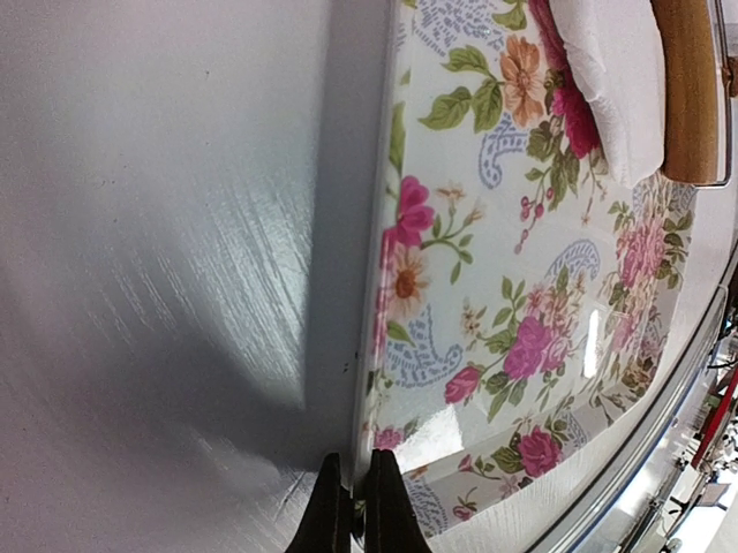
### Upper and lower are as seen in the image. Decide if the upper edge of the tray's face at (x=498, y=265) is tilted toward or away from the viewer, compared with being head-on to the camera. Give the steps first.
Normal (right, down, forward): [0.49, 0.29, -0.83]
Result: toward the viewer

